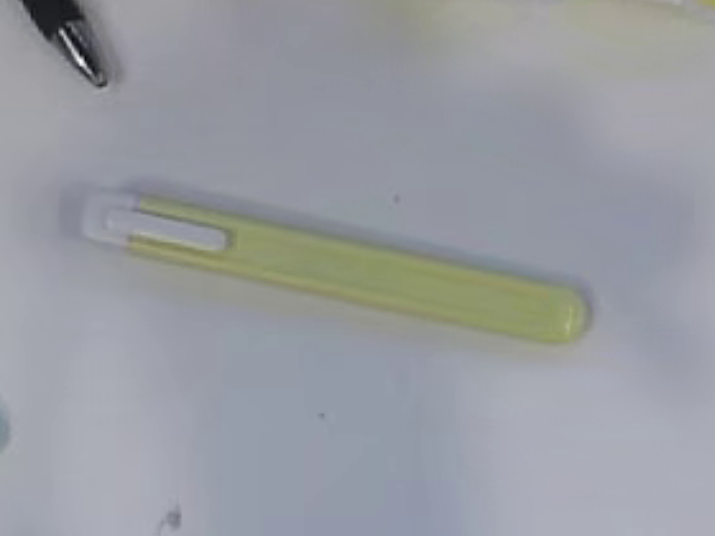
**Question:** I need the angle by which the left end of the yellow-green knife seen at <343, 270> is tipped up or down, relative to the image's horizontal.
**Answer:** 12 degrees up

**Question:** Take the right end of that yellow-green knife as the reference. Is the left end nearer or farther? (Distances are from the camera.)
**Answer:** farther

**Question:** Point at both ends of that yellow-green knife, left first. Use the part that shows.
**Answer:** <84, 214> and <587, 322>

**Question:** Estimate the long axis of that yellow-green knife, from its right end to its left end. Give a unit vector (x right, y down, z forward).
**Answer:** (-0.97, -0.20, 0.13)

